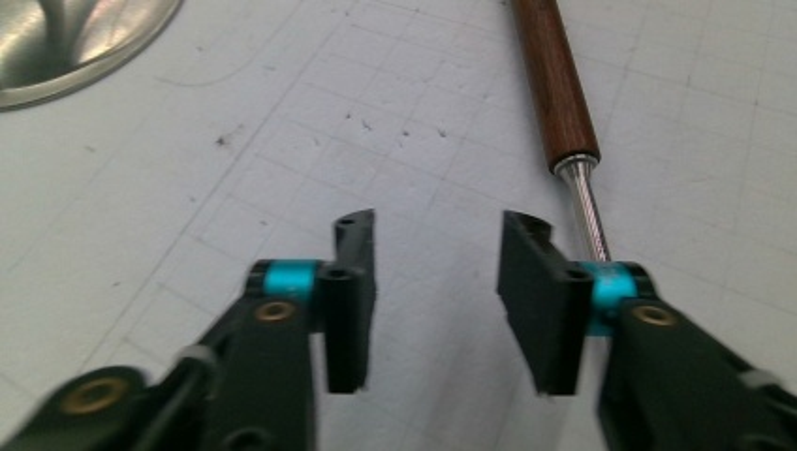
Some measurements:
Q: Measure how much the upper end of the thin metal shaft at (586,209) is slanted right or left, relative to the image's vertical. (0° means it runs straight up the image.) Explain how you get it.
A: Ends: upper (572,157); lower (600,262)
Result: Left by 15°
